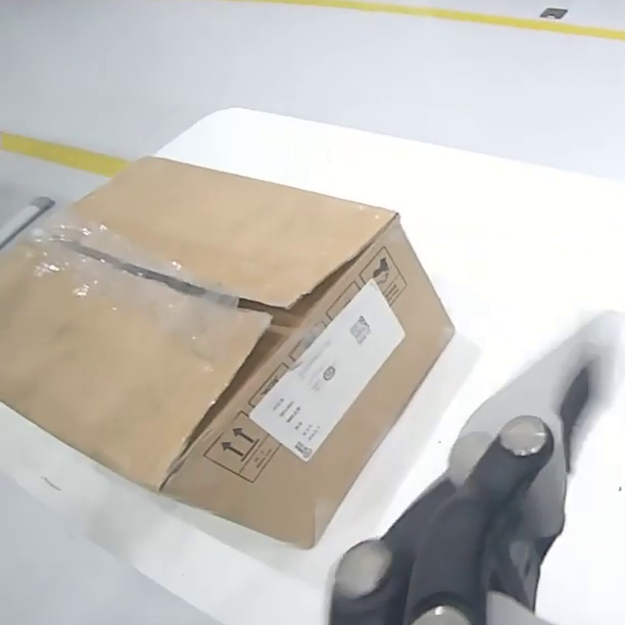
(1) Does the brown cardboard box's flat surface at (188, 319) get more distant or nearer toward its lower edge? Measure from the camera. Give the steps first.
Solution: Normal (right, down, forward): (-0.48, -0.58, -0.66)
Result: nearer
